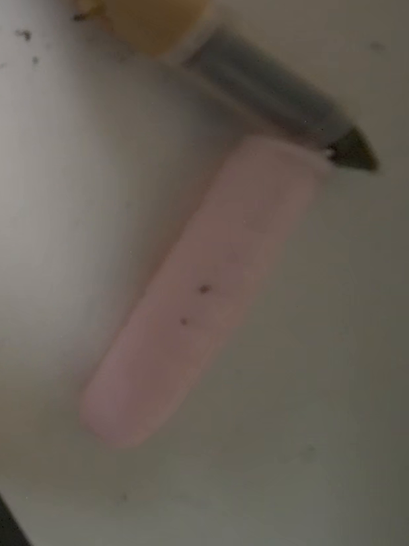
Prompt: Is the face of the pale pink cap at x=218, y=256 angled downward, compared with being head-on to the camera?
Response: Yep

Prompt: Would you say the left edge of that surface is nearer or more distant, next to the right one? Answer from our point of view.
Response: Nearer

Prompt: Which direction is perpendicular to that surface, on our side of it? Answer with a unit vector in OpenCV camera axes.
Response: (0.57, 0.31, -0.76)

